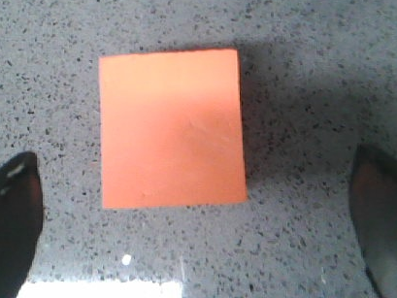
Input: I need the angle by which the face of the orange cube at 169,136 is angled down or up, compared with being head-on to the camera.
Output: 4 degrees up.
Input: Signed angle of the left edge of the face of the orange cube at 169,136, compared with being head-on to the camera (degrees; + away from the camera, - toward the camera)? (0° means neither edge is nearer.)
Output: 4
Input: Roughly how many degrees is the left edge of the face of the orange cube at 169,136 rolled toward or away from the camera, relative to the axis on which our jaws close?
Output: 1 degree toward the camera.
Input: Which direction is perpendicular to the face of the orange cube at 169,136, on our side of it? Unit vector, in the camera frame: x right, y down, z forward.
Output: [0.00, -0.04, -1.00]
